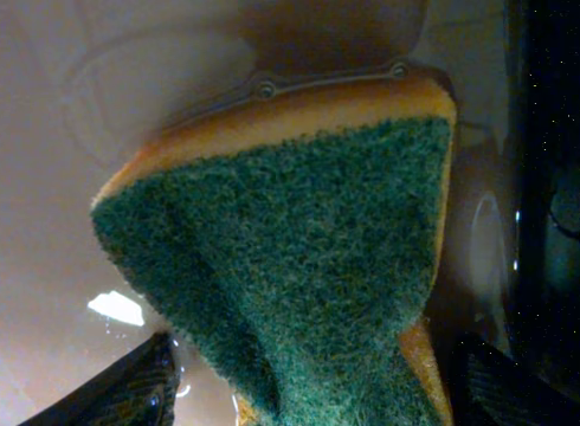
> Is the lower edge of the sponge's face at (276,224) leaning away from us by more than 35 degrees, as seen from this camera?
No.
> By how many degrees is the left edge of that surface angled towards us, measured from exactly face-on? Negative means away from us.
-5
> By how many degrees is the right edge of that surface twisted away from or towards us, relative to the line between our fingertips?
Away from us by 1 degree.
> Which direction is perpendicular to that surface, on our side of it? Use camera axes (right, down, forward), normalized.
[-0.05, 0.40, -0.92]
